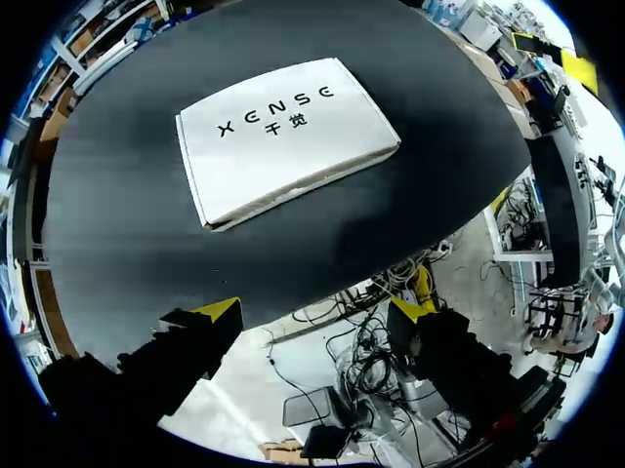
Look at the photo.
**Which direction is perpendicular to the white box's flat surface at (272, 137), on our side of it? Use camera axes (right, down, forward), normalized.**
(0.06, -0.06, -1.00)

